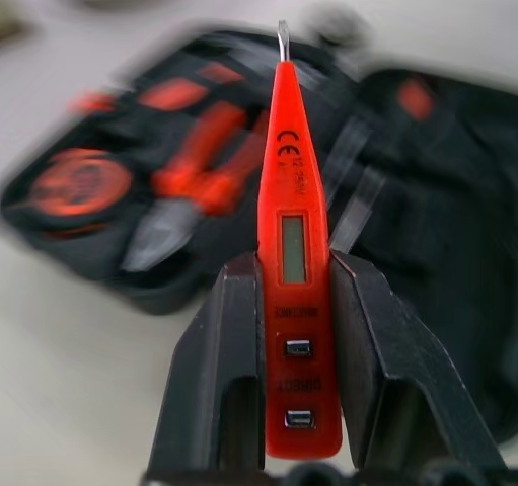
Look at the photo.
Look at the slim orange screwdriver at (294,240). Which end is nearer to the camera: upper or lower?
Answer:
Lower
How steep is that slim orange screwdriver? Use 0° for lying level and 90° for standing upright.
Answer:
15 degrees
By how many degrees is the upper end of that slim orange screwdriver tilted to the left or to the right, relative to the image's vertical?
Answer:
3 degrees left
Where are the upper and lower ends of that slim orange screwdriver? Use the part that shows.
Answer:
(281,21) and (305,458)
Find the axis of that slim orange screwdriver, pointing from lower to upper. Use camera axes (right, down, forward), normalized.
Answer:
[-0.02, -0.93, 0.38]
